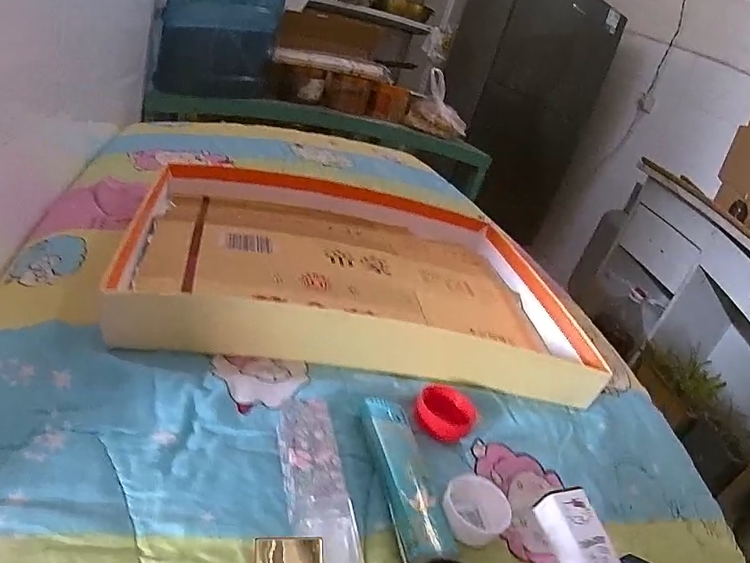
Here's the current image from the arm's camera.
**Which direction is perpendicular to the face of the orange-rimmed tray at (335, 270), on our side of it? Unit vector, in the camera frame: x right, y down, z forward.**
x=0.31, y=-0.85, z=-0.42

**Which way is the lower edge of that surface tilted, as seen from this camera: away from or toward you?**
Toward

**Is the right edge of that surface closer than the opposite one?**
No

